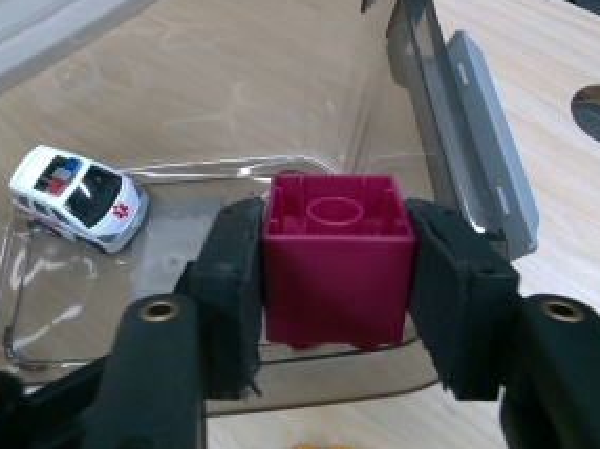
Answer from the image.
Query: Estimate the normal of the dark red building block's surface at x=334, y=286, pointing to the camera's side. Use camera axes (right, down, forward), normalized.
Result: [-0.05, 0.43, -0.90]
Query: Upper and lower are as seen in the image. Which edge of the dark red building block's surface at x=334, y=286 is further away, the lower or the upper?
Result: lower
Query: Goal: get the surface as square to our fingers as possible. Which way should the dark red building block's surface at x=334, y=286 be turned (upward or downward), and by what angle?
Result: turn it up by 5 degrees
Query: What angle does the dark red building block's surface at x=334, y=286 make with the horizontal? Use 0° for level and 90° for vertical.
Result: 49 degrees
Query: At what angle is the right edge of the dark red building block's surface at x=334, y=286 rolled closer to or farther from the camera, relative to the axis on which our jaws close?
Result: closer by 4 degrees
